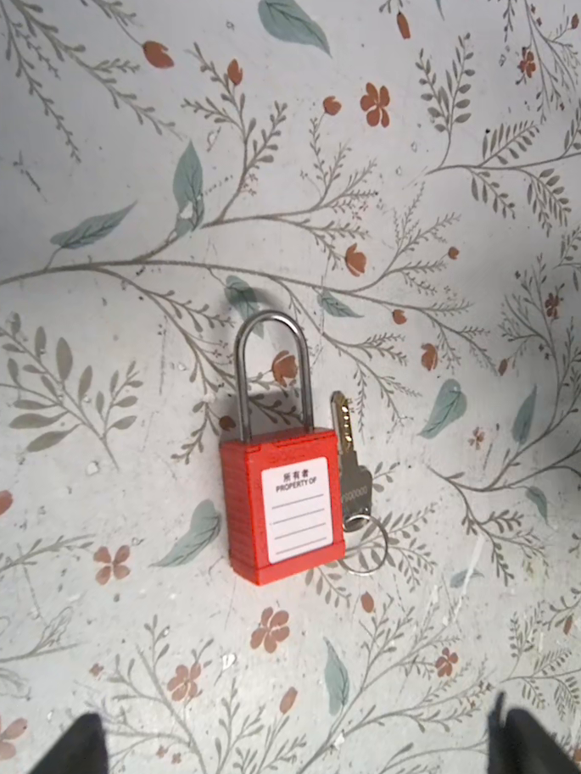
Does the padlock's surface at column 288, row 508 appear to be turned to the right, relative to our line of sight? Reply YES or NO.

YES

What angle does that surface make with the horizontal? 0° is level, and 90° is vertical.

1°.

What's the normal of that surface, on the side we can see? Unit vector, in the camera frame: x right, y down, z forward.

[0.55, 0.01, -0.84]

